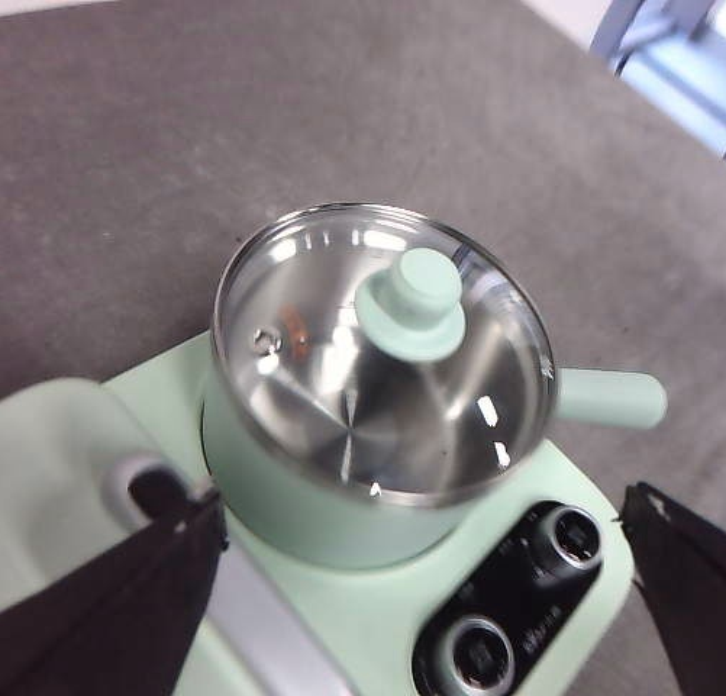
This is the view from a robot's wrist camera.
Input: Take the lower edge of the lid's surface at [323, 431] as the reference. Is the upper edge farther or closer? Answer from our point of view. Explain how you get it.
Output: Normal (right, down, forward): (0.27, -0.55, -0.79)
Result: farther
